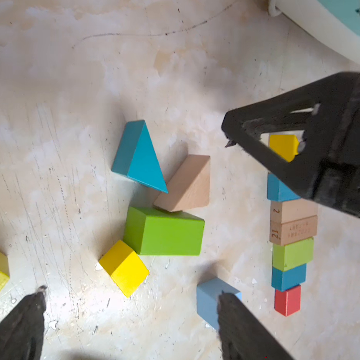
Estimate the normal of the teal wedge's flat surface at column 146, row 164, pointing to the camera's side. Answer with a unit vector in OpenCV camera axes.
(0.63, 0.12, -0.77)
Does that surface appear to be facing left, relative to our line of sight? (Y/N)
N
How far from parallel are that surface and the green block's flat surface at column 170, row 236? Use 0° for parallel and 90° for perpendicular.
1 degree.
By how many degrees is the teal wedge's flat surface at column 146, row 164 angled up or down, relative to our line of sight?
Down by 5 degrees.
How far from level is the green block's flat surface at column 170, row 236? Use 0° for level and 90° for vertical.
1 degree.
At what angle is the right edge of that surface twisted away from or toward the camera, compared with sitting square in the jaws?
Away by 27 degrees.
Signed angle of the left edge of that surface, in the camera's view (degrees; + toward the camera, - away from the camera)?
38
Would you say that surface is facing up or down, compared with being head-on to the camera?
Down.
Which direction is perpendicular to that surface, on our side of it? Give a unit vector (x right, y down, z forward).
(0.62, 0.14, -0.77)
